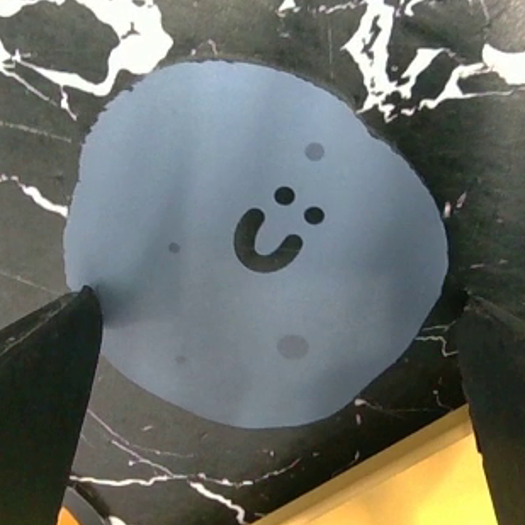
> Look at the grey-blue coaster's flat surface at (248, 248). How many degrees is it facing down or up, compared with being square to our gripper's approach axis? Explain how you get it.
Normal (right, down, forward): [-0.07, 0.47, -0.88]
Fingers: [0.03, -0.80, 0.60]
Result: 25° up
